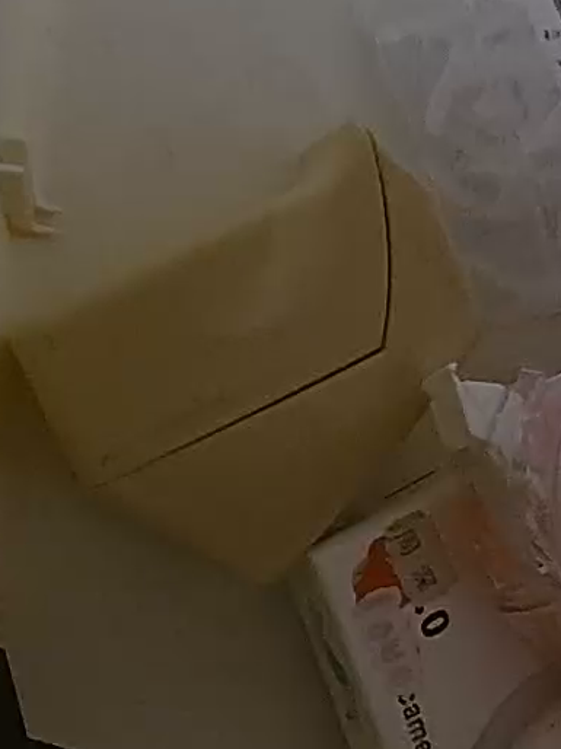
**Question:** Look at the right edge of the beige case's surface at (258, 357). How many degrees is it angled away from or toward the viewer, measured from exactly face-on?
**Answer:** 17 degrees away from the viewer.

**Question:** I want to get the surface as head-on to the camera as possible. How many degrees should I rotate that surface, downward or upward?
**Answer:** Turn it 1 degree upward.

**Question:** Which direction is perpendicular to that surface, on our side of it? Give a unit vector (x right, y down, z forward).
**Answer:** (0.31, 0.04, -0.95)

